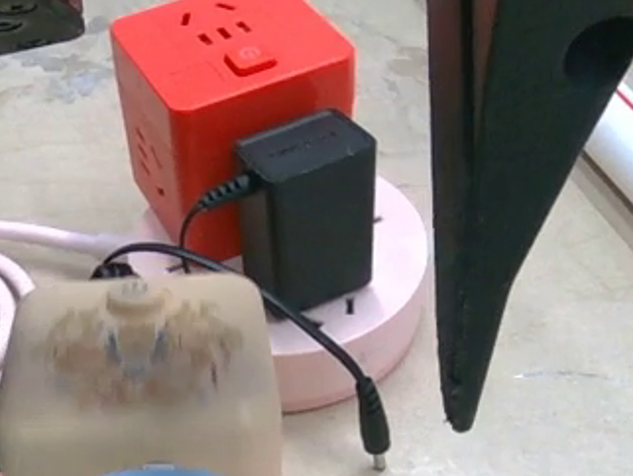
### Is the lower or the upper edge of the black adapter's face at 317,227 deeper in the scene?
Lower

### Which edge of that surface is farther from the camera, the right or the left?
Right

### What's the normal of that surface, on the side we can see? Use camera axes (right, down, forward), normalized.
(0.49, 0.51, -0.71)

